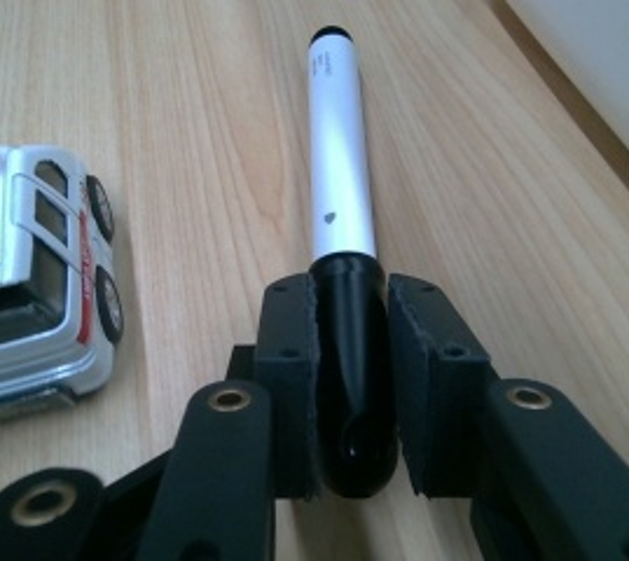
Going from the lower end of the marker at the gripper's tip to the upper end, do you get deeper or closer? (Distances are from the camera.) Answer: deeper
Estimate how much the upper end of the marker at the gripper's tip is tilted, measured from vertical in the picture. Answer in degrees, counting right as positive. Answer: -5
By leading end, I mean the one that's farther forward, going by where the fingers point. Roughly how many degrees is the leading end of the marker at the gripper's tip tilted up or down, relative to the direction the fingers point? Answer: up by 44°
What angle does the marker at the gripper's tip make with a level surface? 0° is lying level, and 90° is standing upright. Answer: 3°
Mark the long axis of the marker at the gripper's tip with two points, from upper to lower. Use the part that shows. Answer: (328, 27) and (366, 496)
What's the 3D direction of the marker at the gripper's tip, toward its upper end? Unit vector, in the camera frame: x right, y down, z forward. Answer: [-0.04, -0.88, 0.47]
